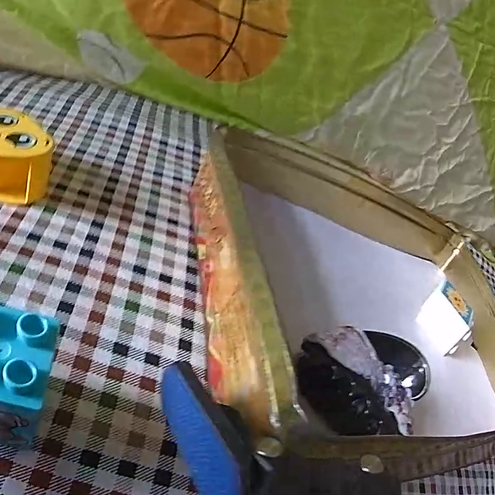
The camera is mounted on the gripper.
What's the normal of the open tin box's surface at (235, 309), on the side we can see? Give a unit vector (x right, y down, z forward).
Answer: x=-0.89, y=-0.19, z=-0.42
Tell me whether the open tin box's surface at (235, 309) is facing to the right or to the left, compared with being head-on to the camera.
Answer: To the left.
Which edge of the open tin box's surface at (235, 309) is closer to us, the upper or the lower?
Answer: The lower edge.
